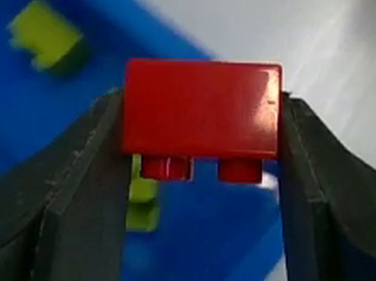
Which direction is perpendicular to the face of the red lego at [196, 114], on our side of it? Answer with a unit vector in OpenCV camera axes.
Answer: x=0.01, y=-0.09, z=-1.00
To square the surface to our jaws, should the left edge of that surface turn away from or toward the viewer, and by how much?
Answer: turn it 4° away from the viewer
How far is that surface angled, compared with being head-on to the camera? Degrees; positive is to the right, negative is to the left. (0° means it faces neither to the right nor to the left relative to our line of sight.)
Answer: 1
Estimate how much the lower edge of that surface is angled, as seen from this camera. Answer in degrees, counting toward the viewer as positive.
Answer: 7
